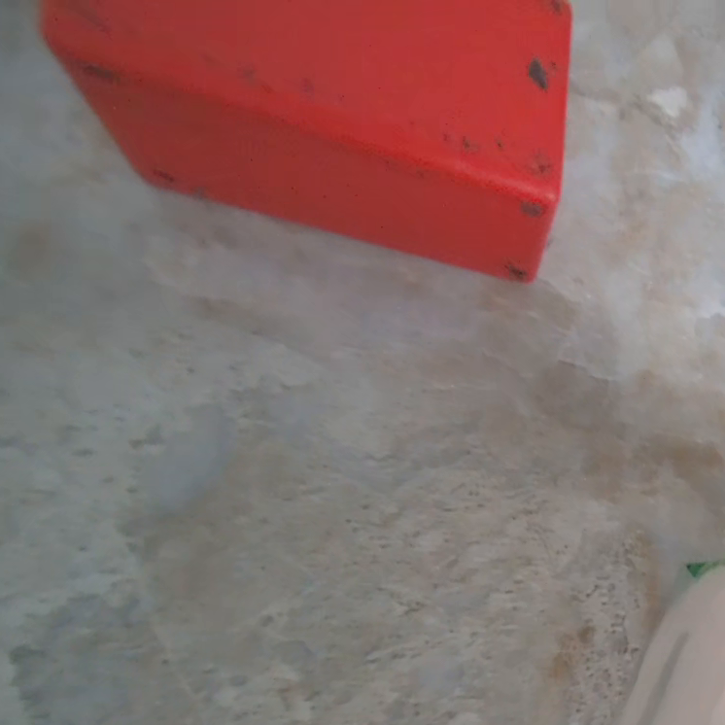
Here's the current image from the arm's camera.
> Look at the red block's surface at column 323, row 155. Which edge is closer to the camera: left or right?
The right edge.
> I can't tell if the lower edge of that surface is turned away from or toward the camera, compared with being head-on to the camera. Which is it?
Away from the camera.
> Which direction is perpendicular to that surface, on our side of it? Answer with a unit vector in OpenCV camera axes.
[-0.16, 0.91, -0.39]
